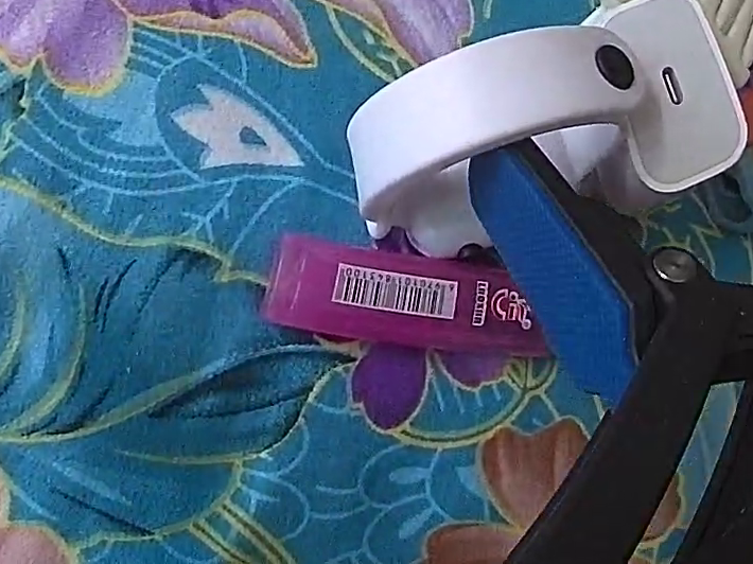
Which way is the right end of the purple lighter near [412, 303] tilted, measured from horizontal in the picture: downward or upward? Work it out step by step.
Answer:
Ends: right [555, 322]; left [271, 273]
Result: downward
